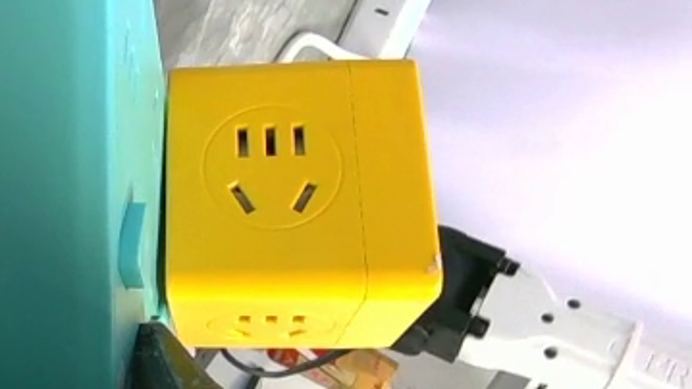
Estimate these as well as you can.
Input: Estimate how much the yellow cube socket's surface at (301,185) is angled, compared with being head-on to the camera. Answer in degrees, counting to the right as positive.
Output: 7
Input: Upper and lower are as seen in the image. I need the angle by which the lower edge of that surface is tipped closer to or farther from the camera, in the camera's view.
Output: closer to the camera by 23 degrees
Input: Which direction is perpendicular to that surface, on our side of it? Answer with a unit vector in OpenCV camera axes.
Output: x=0.16, y=-0.38, z=-0.91
